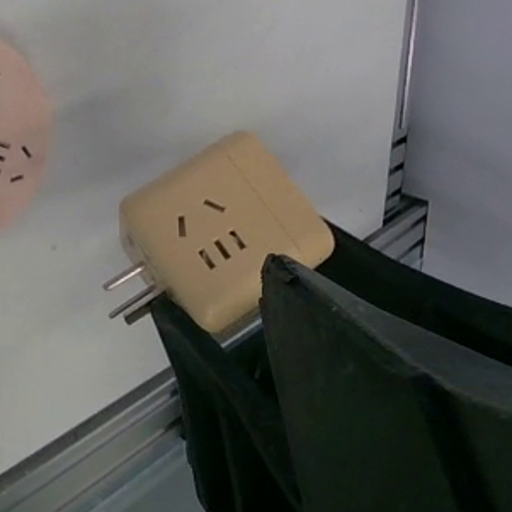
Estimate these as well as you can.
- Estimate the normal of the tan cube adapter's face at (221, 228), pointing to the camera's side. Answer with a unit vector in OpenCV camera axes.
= x=0.20, y=-0.26, z=-0.95
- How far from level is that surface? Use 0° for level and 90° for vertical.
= 56 degrees
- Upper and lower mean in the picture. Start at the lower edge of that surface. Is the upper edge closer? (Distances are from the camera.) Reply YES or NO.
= NO
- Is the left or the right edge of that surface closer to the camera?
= the left edge
